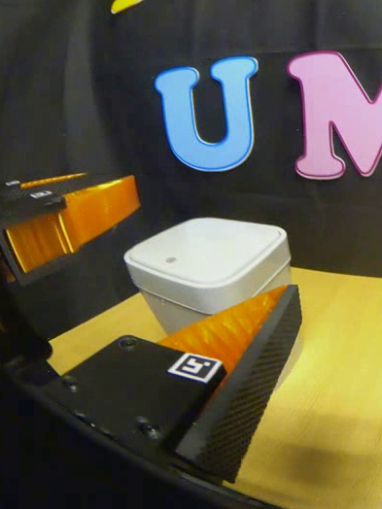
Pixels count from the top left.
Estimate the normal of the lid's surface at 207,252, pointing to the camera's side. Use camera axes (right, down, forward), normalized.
x=-0.20, y=-0.87, z=-0.45
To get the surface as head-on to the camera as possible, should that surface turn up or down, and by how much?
Turn it 63 degrees down.
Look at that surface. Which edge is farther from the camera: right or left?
Left.
